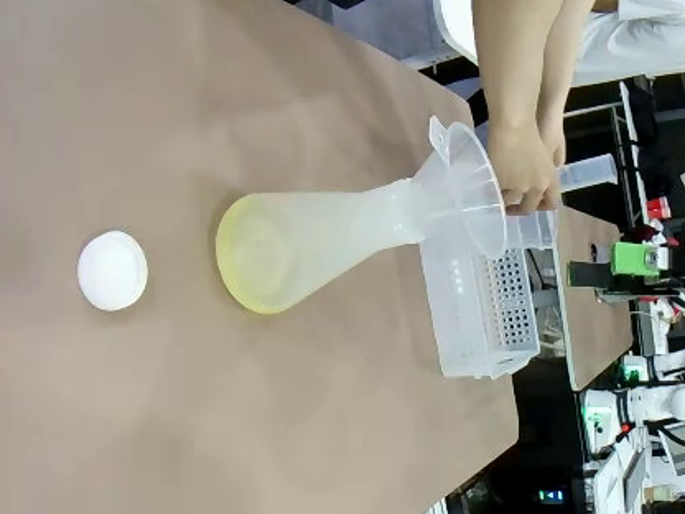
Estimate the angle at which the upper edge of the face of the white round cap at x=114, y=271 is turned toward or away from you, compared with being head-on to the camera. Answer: 12° away from me
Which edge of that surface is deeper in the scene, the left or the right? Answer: The right edge
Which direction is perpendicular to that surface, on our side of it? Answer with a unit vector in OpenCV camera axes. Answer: x=0.77, y=-0.16, z=-0.62
